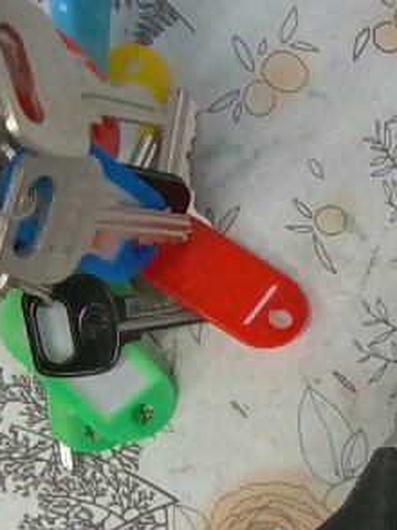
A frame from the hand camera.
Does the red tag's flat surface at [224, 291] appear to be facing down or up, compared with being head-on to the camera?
Up.
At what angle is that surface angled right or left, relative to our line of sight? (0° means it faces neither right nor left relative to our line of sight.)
5° right.
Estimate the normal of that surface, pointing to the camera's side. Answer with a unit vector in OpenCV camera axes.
[0.05, -0.47, -0.88]
